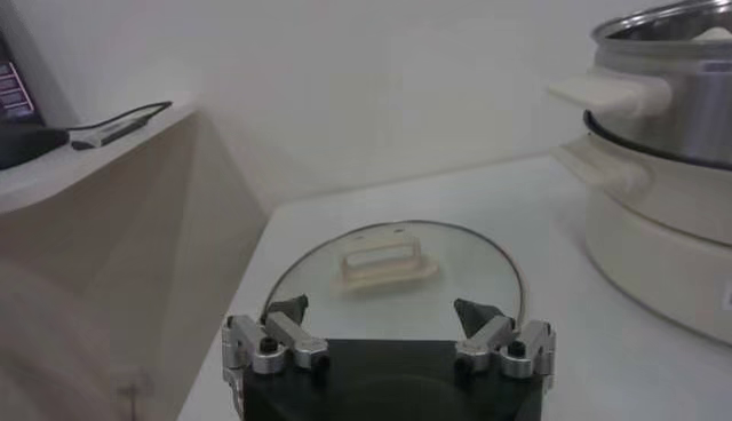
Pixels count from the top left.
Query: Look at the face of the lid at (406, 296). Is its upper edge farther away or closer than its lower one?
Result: farther away
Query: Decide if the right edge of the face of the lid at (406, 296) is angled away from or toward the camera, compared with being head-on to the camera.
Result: toward
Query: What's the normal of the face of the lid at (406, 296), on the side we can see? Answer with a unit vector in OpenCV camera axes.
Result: [-0.19, -0.84, -0.50]
